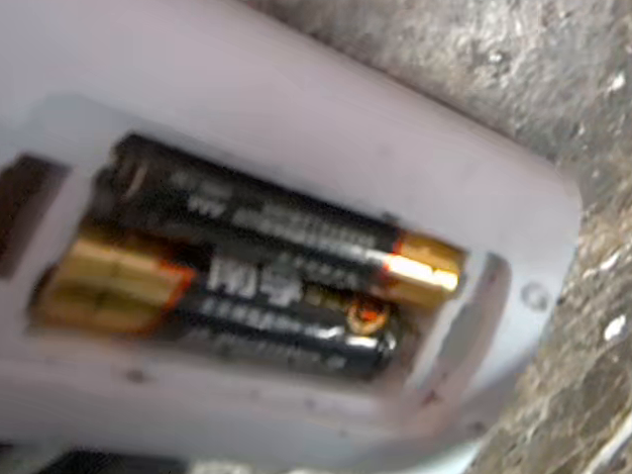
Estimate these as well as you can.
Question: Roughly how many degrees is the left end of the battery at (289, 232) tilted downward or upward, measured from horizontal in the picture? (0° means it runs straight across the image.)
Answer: 18 deg upward

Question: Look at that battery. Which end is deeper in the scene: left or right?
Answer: the right end

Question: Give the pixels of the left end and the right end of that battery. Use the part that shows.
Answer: (100, 170) and (458, 286)

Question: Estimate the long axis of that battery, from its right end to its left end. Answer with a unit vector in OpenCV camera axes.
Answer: [-0.85, -0.29, -0.43]

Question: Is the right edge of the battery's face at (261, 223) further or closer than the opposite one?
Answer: further

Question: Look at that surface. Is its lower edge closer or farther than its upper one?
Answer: farther

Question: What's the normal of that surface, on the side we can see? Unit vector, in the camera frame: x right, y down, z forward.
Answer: [0.25, 0.50, -0.83]

